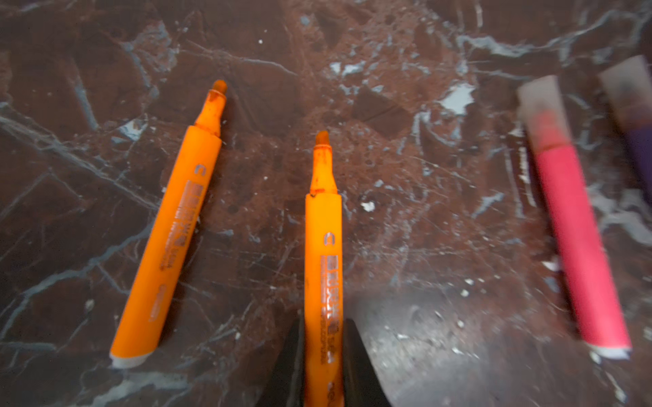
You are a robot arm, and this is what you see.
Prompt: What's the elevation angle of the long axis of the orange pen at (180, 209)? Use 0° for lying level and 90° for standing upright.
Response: 1°

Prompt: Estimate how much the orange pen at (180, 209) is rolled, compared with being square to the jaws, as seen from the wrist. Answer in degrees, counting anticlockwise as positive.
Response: -18

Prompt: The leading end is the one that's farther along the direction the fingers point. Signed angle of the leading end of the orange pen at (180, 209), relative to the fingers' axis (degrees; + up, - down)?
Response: 55

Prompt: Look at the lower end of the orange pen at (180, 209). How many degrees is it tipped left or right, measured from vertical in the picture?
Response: Left by 18°

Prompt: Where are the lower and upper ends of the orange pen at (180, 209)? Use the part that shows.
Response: (128, 368) and (223, 81)

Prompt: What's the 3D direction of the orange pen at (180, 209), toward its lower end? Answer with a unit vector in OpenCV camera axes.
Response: x=-0.25, y=0.96, z=-0.13

